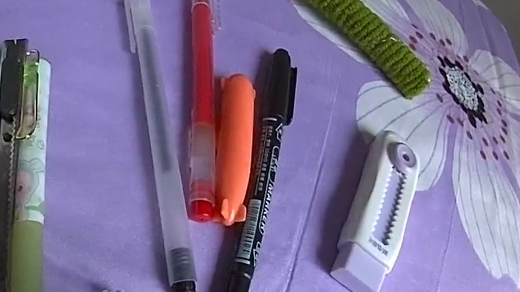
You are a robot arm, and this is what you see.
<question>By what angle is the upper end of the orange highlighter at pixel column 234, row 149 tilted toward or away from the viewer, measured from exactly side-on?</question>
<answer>Away from the viewer by 32 deg.</answer>
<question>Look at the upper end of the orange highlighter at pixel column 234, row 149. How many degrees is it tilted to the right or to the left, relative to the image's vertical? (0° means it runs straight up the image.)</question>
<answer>To the right by 5 deg.</answer>
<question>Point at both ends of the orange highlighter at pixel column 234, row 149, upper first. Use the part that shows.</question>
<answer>column 239, row 73 and column 226, row 225</answer>
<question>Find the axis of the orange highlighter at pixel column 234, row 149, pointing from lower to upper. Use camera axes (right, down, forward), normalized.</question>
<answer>[0.05, -0.85, 0.53]</answer>
